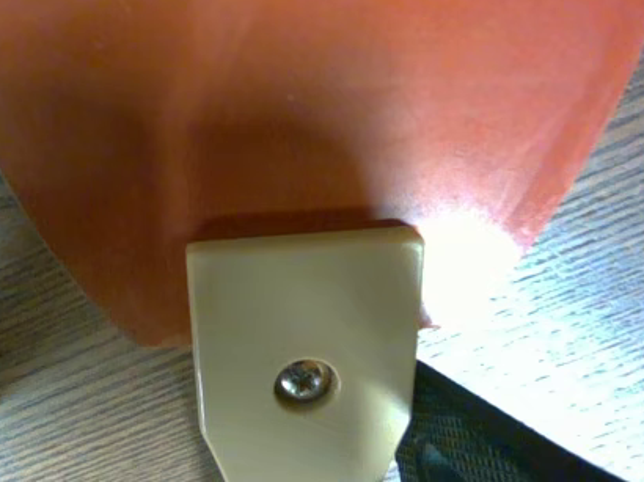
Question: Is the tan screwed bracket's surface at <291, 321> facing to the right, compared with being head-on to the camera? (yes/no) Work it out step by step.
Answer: Normal (right, down, forward): [0.25, 0.34, -0.91]
Result: Yes

